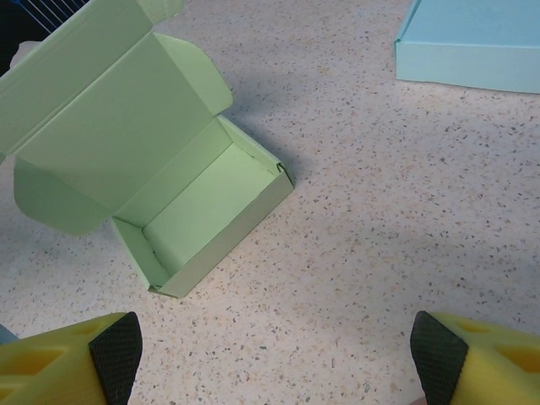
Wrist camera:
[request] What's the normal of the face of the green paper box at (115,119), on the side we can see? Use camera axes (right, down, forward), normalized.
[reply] [0.62, 0.56, -0.55]
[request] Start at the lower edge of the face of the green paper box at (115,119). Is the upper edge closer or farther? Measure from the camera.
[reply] Closer.
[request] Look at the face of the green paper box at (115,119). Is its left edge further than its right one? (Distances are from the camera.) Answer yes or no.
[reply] No.
